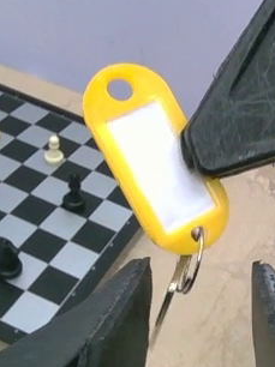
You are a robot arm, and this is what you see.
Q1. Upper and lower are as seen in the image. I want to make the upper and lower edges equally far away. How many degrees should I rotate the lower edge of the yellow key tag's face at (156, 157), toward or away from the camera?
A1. Turn it away from the camera by 14°

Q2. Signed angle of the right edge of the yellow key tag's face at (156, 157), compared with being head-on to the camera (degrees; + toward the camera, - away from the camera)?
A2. -7

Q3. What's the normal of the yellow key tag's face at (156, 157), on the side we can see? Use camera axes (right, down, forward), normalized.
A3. (0.08, -0.20, -0.98)

